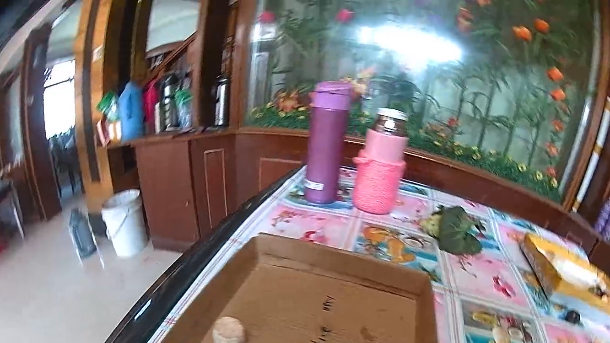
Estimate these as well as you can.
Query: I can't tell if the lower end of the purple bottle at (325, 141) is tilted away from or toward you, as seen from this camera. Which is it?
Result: away
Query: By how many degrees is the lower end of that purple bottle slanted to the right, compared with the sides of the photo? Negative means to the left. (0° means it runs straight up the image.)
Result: -6
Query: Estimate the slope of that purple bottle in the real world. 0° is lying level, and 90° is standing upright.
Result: 88 deg
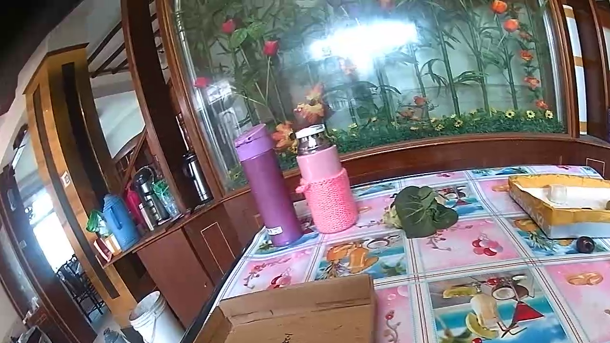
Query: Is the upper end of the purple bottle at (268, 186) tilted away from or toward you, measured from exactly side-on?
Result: toward
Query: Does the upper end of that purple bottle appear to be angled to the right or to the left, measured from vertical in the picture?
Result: left
